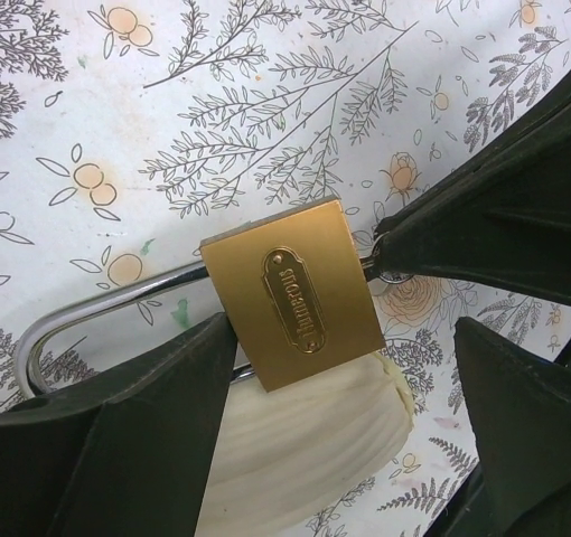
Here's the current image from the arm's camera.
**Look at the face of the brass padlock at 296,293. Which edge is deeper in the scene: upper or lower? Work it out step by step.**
Normal (right, down, forward): x=0.06, y=0.28, z=-0.96
Result: lower

